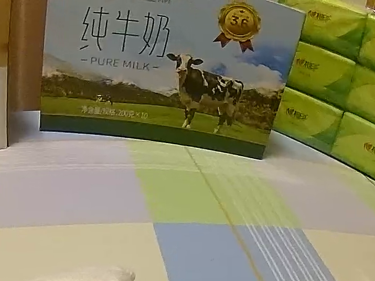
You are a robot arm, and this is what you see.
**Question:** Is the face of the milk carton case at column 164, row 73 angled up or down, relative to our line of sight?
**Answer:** Down

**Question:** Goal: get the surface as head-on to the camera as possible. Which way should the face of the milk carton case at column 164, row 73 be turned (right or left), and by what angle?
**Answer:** Turn it 5° left

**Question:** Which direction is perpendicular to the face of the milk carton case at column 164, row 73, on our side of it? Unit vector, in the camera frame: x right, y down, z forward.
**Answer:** [0.12, 0.35, -0.93]

